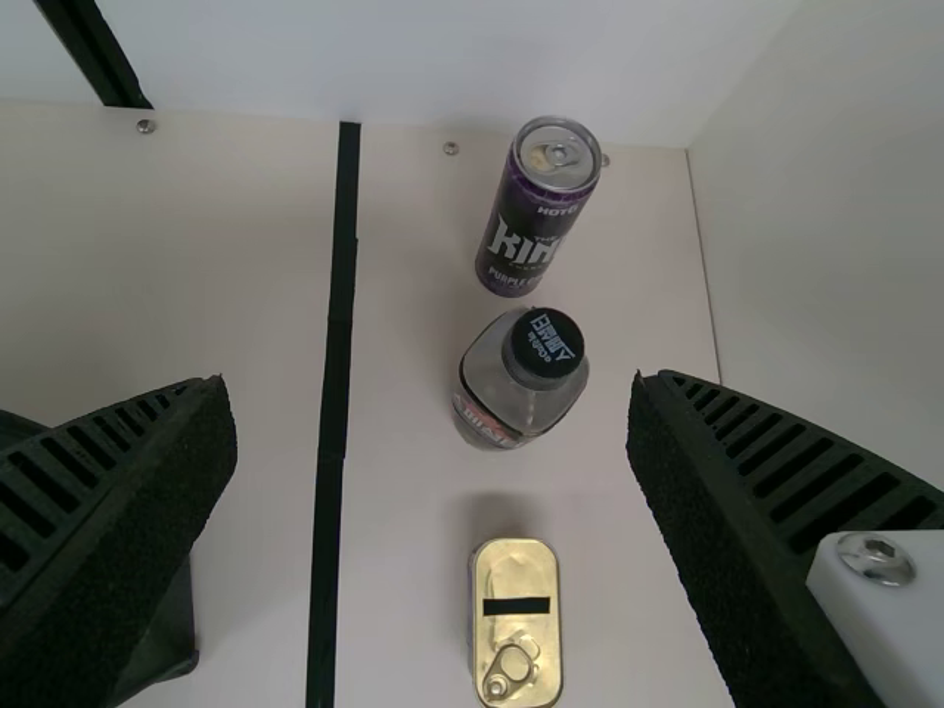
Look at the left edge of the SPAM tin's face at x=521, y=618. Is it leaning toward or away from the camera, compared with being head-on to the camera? Toward
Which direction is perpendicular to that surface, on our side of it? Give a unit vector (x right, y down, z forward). x=0.10, y=-0.29, z=-0.95
